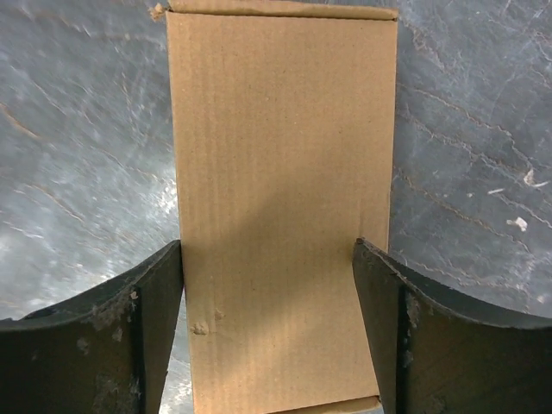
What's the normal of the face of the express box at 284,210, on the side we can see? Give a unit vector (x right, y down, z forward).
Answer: (0.17, 0.18, -0.97)
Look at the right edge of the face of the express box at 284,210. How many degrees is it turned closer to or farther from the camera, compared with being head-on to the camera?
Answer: 11 degrees farther
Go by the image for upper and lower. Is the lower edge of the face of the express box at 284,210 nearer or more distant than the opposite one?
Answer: More distant
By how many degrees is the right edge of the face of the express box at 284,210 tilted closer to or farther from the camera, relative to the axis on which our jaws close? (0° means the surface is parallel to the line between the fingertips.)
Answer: 9 degrees farther
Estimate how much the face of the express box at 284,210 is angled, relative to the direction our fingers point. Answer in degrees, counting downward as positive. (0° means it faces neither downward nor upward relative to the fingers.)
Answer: -40
